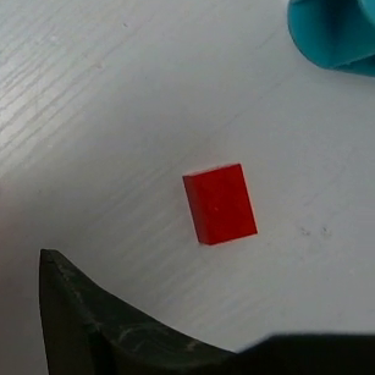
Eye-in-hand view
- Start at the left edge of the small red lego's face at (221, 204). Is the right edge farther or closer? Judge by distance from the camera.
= farther
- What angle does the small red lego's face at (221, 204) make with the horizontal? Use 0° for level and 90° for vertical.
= 2°
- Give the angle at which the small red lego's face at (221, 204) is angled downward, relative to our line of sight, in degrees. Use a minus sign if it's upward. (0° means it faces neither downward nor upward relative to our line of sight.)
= 4
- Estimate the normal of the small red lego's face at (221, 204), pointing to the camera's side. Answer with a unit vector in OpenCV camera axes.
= [0.32, 0.03, -0.95]
